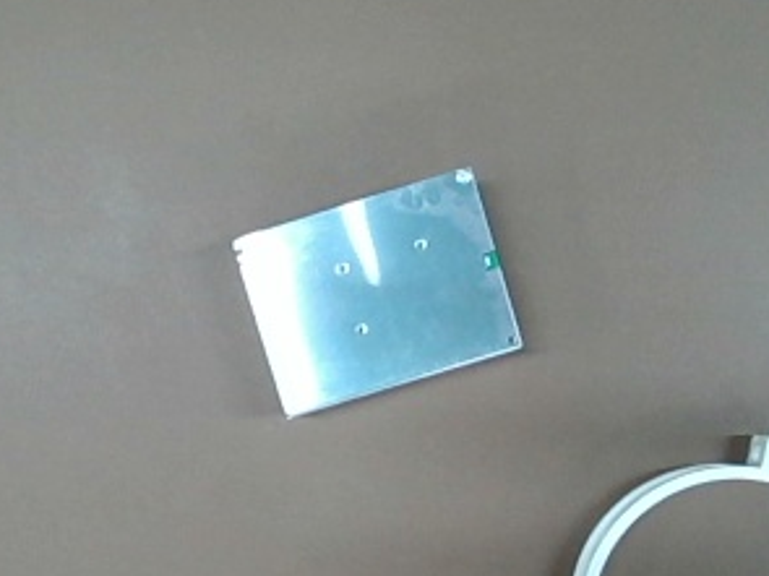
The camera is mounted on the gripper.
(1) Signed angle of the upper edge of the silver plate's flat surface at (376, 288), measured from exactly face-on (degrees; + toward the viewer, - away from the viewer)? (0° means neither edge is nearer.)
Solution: -1
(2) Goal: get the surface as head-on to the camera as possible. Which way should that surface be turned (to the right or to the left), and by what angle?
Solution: Turn it 2 deg left
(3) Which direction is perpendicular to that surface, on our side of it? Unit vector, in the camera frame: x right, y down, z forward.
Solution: (0.05, -0.01, -1.00)
